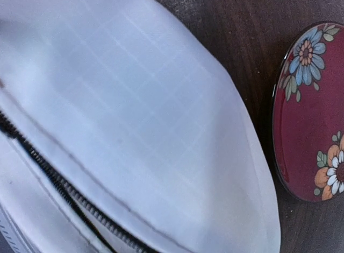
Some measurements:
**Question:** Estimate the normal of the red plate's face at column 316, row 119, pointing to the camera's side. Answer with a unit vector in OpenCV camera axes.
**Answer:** [-0.01, 0.19, -0.98]

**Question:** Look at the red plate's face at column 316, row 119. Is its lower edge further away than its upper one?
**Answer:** Yes

